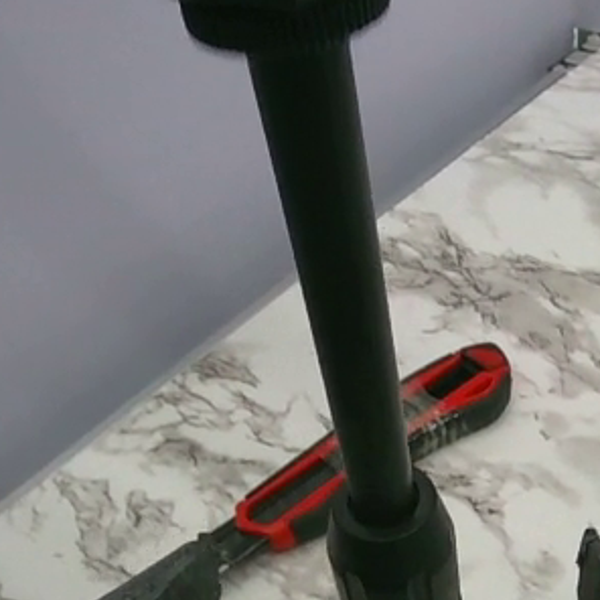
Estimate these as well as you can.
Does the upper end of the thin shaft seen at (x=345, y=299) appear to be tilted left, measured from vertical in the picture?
Yep

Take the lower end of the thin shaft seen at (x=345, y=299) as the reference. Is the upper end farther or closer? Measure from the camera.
Closer

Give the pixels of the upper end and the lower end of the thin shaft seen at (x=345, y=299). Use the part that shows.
(x=295, y=49) and (x=389, y=524)

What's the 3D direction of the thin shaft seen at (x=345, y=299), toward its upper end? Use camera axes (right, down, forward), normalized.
[-0.19, -0.79, -0.58]

